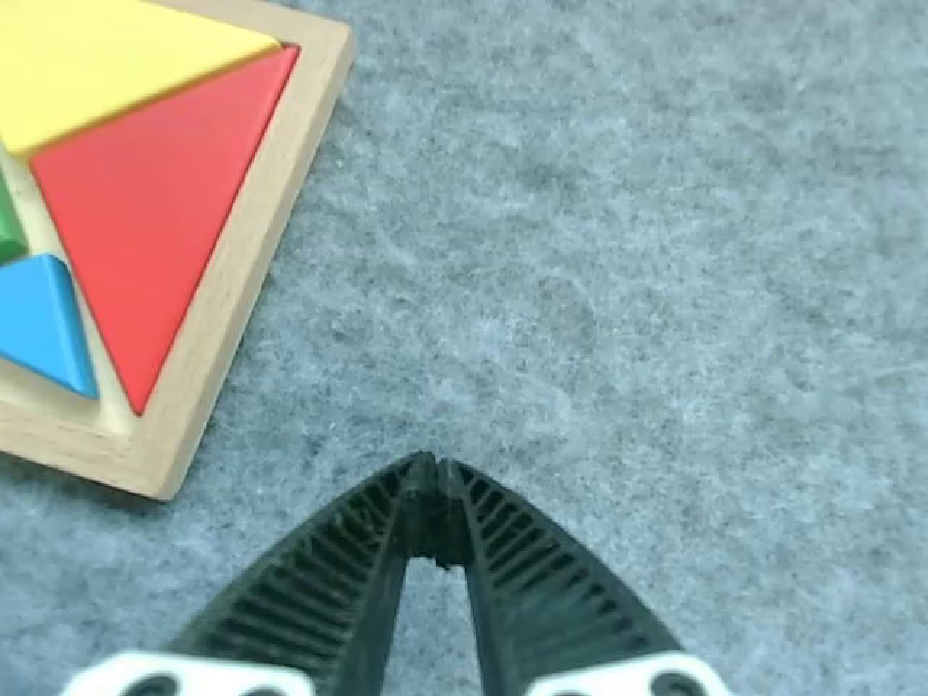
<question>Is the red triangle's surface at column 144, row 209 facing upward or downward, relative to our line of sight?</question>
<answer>upward</answer>
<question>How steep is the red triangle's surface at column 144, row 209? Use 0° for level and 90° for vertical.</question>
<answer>2 degrees</answer>
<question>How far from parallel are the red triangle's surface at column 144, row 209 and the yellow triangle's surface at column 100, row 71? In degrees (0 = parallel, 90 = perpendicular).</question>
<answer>1 degree</answer>
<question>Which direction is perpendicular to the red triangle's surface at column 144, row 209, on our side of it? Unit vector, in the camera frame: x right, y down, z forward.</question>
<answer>x=0.03, y=-0.22, z=-0.97</answer>
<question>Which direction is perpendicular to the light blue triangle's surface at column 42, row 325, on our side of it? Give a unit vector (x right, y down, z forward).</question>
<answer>x=0.00, y=-0.22, z=-0.98</answer>
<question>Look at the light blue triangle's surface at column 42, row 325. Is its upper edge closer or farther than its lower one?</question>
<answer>farther</answer>
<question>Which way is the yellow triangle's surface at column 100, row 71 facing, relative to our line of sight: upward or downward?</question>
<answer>upward</answer>
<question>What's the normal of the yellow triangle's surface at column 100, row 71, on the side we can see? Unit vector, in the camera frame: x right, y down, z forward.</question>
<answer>x=0.02, y=-0.24, z=-0.97</answer>
